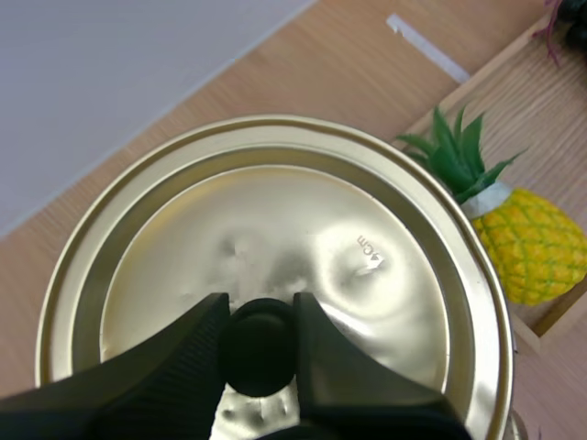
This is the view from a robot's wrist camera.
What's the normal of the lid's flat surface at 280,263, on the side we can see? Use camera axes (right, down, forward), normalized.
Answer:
x=-0.11, y=-0.09, z=-0.99
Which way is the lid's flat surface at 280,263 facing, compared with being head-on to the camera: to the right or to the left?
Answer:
left
